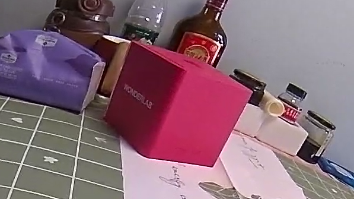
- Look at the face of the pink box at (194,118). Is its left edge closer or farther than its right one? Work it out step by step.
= Normal (right, down, forward): x=0.52, y=0.36, z=-0.77
Result: Closer.
